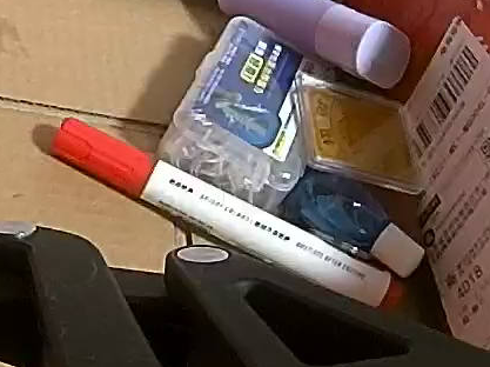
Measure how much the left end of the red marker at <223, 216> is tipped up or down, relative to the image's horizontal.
26° up
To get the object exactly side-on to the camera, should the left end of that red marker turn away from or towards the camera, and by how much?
turn it 5° away from the camera
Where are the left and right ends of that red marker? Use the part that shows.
<55, 134> and <389, 296>
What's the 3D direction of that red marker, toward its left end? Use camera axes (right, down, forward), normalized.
(-0.90, -0.43, -0.09)
